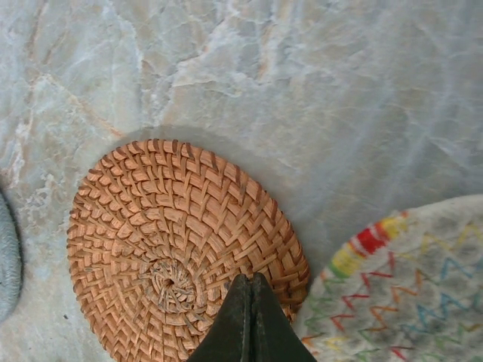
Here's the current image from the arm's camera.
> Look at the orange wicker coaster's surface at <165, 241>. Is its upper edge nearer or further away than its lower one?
Nearer.
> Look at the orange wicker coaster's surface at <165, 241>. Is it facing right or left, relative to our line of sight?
Left.
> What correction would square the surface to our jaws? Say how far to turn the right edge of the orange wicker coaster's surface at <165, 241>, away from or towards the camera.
Turn it 21° away from the camera.
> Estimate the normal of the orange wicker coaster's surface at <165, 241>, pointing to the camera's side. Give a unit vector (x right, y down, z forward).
[-0.38, 0.11, -0.92]
